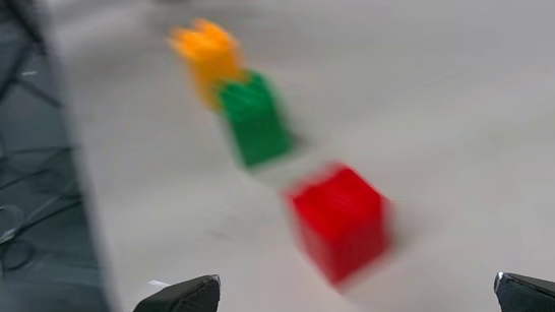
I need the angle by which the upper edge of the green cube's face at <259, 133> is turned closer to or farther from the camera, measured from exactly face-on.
Closer to the camera by 28°.

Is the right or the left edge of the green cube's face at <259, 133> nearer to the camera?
The left edge.

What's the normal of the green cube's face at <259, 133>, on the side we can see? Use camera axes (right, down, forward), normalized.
(0.32, 0.50, -0.81)

